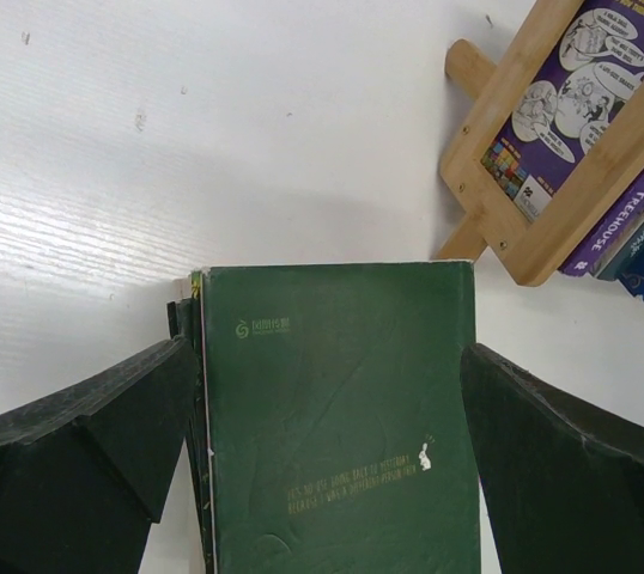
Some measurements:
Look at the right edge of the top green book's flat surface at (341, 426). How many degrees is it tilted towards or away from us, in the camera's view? away by 35°
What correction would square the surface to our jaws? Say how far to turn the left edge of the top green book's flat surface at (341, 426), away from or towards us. turn it away from us by 34°
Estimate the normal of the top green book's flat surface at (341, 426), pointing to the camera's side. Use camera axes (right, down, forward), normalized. [0.52, 0.00, -0.85]
